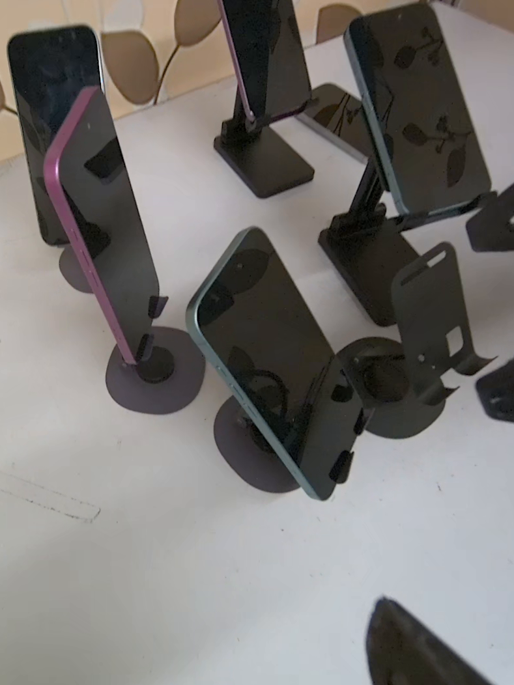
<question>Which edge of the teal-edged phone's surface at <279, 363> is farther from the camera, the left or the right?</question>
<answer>right</answer>
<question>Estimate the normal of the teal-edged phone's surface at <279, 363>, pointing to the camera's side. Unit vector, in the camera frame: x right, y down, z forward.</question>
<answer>x=0.76, y=-0.07, z=-0.65</answer>
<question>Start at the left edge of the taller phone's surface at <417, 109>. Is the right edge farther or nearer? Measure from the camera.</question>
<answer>farther</answer>
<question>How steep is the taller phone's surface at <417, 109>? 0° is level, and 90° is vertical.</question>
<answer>30°</answer>
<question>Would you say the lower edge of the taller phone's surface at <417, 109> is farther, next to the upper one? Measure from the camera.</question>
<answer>no</answer>
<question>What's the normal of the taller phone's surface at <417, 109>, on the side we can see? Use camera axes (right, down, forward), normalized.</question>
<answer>x=0.28, y=-0.14, z=-0.95</answer>
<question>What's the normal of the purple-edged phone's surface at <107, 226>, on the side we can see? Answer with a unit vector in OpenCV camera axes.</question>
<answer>x=0.99, y=0.05, z=-0.09</answer>
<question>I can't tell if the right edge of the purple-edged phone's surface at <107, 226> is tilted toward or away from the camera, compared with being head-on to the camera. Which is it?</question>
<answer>away</answer>
